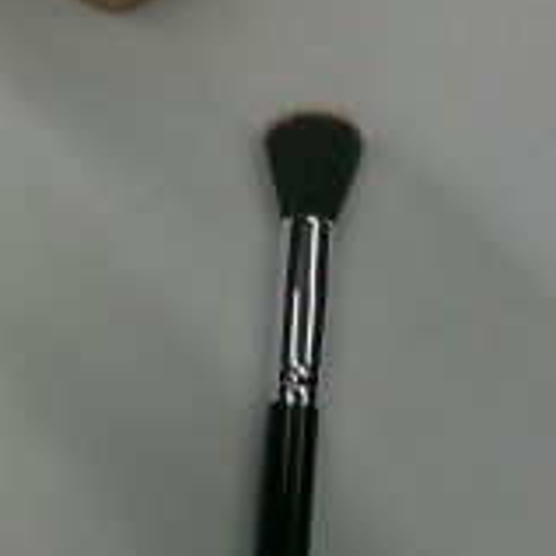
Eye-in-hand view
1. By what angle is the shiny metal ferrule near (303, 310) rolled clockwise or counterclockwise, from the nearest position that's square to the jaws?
7° clockwise
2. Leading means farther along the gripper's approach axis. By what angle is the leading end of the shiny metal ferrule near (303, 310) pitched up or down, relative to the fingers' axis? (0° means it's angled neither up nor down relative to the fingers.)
54° up
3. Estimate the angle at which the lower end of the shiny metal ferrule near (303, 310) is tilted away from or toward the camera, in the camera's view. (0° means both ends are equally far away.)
7° toward
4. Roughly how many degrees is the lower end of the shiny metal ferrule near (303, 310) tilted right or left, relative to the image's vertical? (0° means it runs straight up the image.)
3° left
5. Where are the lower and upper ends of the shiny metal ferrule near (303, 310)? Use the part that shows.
(298, 405) and (307, 219)
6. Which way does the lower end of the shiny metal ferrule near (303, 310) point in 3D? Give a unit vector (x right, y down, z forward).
[-0.07, 0.98, -0.17]
